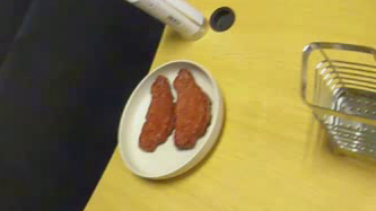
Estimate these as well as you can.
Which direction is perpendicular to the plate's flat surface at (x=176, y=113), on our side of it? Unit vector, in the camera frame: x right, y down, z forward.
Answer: (-0.60, -0.35, -0.72)
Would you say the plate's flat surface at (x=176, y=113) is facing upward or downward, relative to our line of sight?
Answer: up
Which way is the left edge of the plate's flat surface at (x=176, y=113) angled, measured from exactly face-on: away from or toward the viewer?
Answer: away
